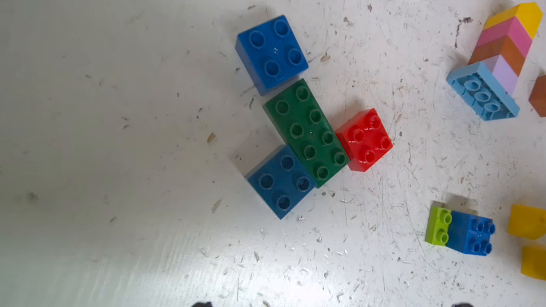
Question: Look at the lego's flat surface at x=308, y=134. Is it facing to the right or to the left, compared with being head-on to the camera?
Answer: to the right

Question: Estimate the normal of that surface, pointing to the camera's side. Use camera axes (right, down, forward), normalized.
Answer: x=0.19, y=-0.01, z=-0.98

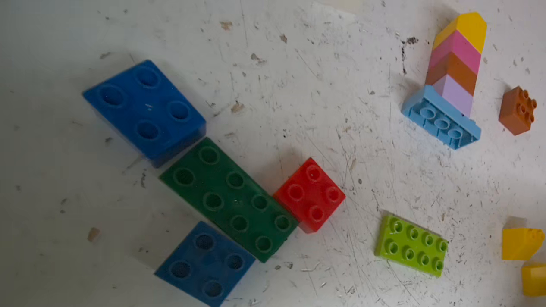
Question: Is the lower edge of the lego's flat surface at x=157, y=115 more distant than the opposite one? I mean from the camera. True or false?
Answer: false

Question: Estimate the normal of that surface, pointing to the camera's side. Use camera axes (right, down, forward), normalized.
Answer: x=0.16, y=-0.27, z=-0.95

